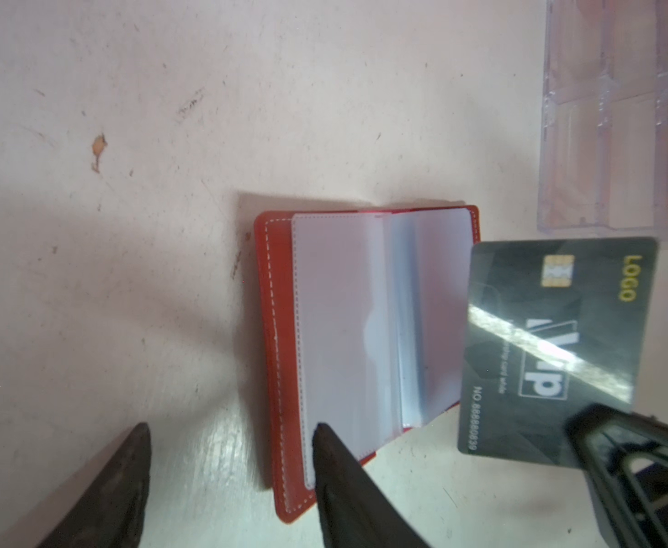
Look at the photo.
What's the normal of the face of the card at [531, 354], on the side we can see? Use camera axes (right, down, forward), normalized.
[-0.05, 0.10, -0.99]
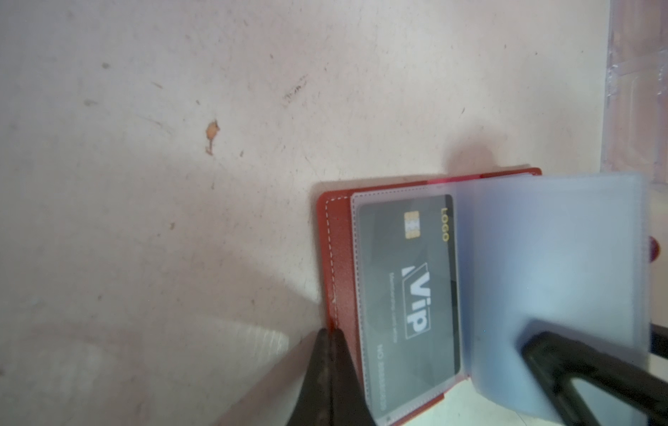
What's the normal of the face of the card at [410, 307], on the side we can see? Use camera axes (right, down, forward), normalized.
[0.41, 0.04, -0.91]
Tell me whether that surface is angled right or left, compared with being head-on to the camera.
right
